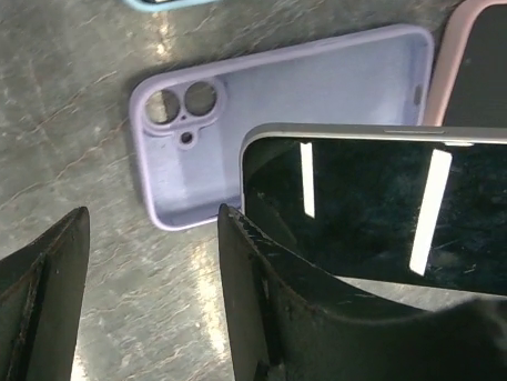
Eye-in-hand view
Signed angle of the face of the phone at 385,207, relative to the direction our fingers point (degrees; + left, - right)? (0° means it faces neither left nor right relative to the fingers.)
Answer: 16
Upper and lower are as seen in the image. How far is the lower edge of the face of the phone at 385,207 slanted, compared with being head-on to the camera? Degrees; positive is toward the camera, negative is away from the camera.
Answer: -39
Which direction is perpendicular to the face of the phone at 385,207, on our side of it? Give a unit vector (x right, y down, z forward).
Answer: (-0.09, 0.59, -0.80)
